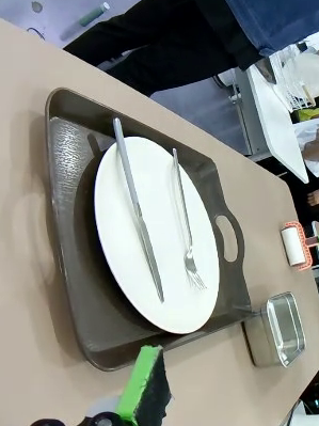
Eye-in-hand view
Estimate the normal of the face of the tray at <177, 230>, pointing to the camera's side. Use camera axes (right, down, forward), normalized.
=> (0.74, -0.31, -0.60)
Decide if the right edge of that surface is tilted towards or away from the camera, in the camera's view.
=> away from the camera
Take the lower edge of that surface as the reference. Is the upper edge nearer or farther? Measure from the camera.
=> farther
